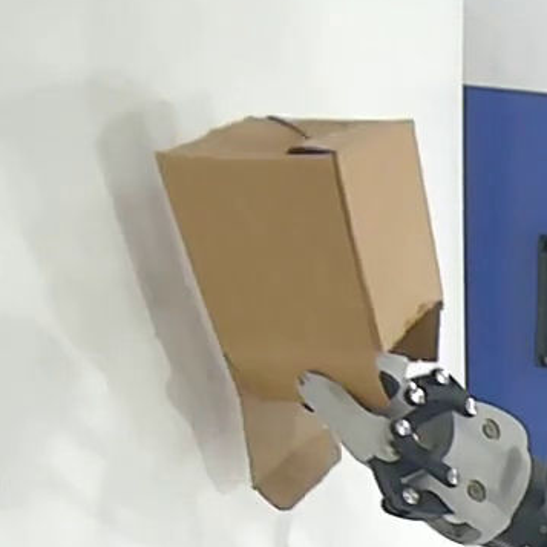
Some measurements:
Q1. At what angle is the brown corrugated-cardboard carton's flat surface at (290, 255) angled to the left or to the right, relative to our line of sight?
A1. 32 degrees left

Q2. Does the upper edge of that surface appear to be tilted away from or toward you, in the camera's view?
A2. toward

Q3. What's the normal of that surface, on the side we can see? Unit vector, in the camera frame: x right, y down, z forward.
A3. x=-0.51, y=0.35, z=-0.78

